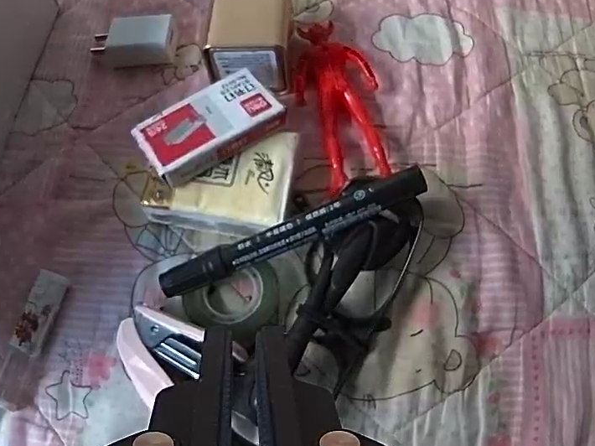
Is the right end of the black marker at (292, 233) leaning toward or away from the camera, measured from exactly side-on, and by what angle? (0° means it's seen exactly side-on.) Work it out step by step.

Ends: right (423, 176); left (160, 288)
Axis, left to right (right, down, forward): [0.92, -0.39, -0.03]
Result: 3 degrees toward the camera

